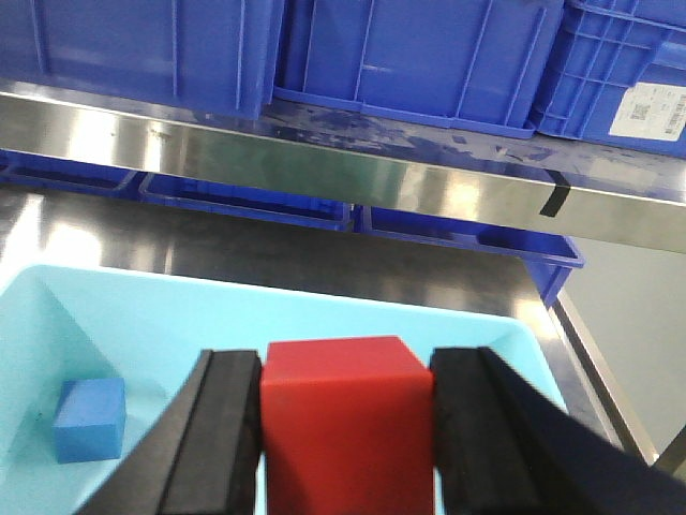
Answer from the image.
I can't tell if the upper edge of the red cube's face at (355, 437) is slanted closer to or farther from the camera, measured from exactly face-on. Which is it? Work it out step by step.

Normal (right, down, forward): [0.07, 0.14, -0.99]
Result: closer

